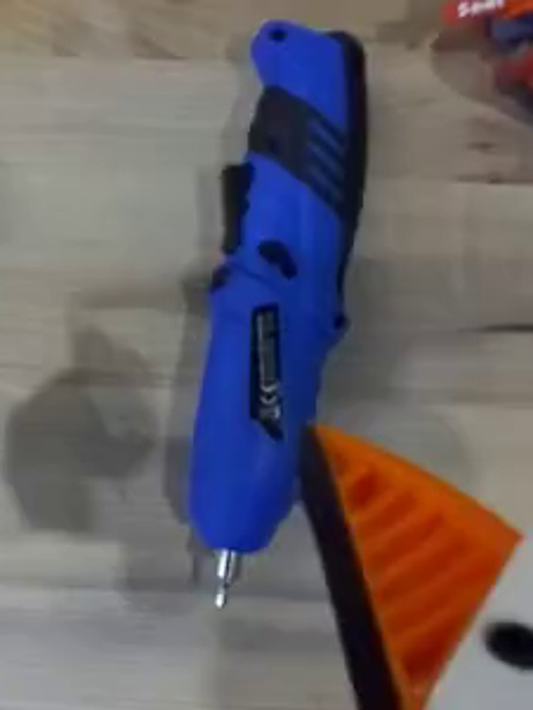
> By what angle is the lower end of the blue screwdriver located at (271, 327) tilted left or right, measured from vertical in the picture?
Left by 11°.
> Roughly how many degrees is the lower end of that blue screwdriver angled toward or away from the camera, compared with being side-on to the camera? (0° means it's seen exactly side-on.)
Toward the camera by 5°.
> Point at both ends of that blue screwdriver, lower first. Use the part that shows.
(218, 605) and (328, 25)
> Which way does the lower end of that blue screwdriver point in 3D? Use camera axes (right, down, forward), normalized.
x=-0.18, y=0.98, z=-0.05
